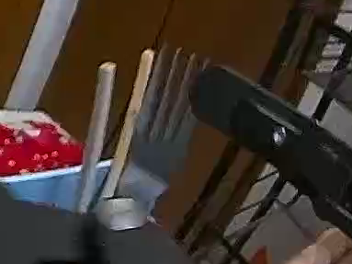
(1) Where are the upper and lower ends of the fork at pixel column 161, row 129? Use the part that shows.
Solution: column 178, row 49 and column 140, row 208
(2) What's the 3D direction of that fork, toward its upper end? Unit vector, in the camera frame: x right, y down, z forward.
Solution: x=0.20, y=-0.97, z=-0.11
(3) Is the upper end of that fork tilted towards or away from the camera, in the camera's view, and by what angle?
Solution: 6 degrees towards the camera.
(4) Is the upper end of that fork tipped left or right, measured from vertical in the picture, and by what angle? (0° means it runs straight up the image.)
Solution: 14 degrees right.
